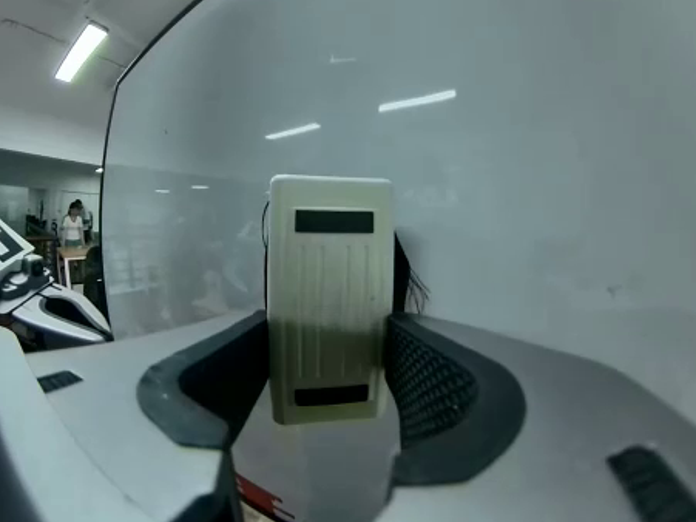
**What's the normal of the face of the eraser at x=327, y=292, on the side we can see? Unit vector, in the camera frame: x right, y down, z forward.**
[0.17, 0.13, -0.98]

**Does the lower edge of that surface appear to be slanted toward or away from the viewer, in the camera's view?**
Away.

